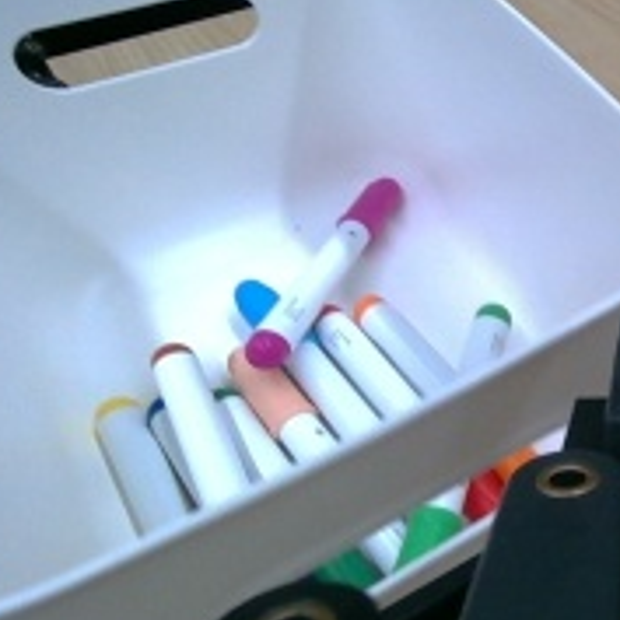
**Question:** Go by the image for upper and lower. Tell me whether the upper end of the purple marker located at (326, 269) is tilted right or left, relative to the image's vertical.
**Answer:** Right

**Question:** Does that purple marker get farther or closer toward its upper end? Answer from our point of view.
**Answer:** Farther

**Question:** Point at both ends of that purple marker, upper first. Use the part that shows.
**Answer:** (393, 180) and (256, 365)

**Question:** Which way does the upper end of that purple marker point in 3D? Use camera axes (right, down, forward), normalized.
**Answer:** x=0.40, y=-0.61, z=0.68

